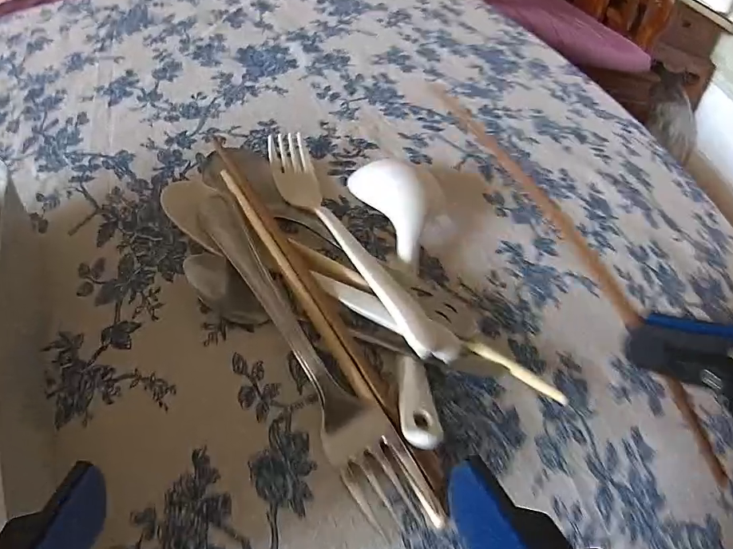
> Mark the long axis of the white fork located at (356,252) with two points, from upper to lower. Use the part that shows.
(262,142) and (445,366)
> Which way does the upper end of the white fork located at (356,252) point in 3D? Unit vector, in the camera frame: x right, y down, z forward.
x=-0.49, y=-0.62, z=0.62
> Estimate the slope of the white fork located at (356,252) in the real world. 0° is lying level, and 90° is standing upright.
9 deg.
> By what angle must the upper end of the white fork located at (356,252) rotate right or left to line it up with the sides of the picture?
Turn it right by 39 deg.
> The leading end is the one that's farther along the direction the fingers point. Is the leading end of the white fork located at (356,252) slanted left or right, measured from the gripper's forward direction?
Left.
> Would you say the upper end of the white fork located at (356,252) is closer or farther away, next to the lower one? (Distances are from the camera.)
Farther away.
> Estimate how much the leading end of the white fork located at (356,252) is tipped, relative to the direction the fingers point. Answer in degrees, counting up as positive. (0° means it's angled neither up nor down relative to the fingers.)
33
